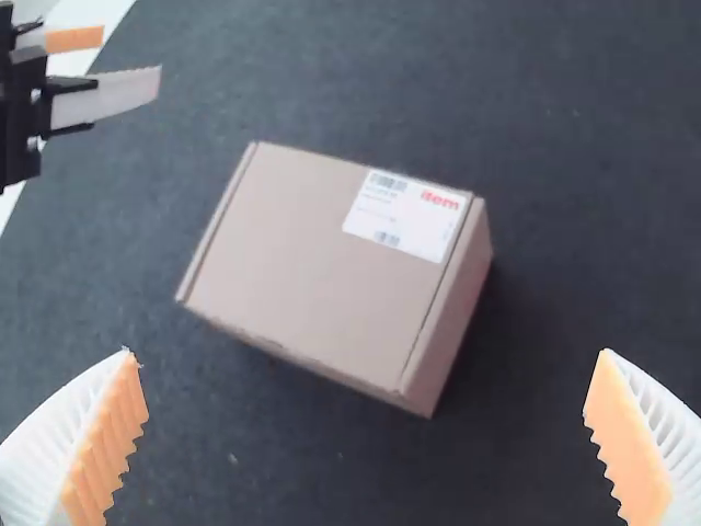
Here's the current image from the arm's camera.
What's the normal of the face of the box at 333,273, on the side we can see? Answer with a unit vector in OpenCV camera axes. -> x=-0.30, y=-0.35, z=-0.89
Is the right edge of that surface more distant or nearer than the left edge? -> Nearer
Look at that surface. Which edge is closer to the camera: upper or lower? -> Lower
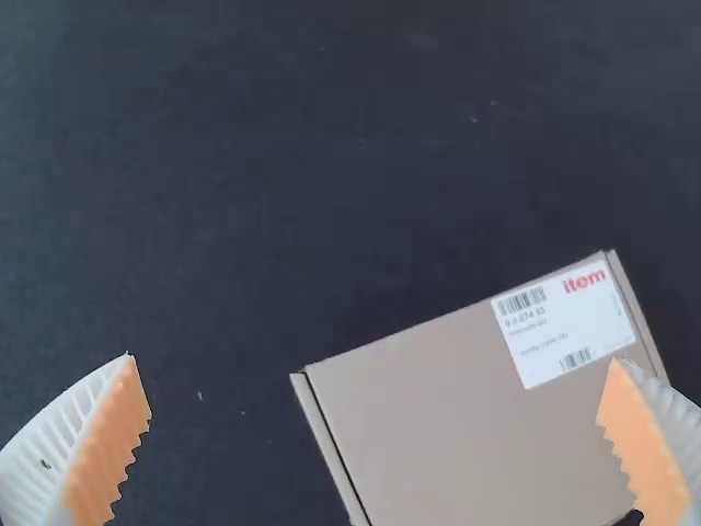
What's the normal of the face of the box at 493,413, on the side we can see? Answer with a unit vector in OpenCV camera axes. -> x=0.05, y=-0.30, z=-0.95
